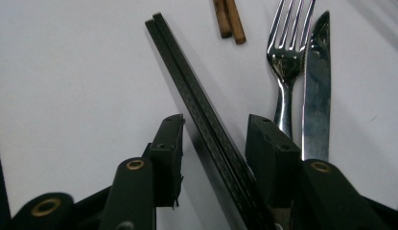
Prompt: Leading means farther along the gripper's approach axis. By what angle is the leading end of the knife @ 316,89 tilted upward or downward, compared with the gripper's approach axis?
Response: 53° up

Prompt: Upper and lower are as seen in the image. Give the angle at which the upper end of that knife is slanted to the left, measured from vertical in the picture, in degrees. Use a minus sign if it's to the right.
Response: -2

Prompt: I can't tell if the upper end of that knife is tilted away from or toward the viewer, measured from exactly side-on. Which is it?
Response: away

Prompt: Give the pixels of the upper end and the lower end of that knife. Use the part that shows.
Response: 319,13 and 313,160

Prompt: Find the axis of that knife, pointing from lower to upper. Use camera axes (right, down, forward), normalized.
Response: x=0.22, y=-0.91, z=0.34

